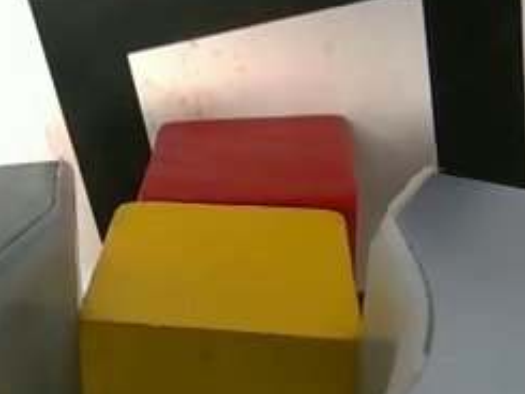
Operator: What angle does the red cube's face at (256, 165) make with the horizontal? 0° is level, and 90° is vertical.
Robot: 88°.
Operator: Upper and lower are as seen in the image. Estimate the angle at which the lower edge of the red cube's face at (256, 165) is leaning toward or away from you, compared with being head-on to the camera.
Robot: 67° toward.
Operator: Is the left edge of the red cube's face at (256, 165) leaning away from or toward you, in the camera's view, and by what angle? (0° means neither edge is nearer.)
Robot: 3° away.
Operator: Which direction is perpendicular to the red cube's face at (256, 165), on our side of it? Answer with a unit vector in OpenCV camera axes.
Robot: x=-0.02, y=-0.91, z=-0.42
